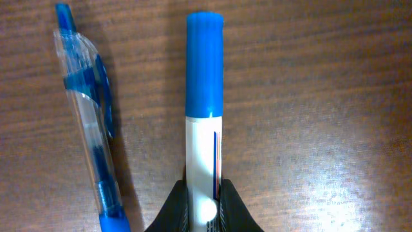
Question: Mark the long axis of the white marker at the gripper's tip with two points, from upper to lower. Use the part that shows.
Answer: 206,12 and 202,231

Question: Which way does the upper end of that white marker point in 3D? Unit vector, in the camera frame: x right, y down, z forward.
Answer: x=0.02, y=-1.00, z=-0.08

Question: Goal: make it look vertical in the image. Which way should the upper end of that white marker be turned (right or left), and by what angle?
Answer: Turn it 1° left

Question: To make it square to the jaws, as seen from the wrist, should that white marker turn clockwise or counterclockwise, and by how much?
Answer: 0°

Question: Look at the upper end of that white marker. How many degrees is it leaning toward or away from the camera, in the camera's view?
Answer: 8° toward the camera

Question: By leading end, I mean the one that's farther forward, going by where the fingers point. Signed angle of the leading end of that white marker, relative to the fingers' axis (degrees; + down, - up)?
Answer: -69

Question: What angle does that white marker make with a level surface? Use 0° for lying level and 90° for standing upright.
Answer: 4°

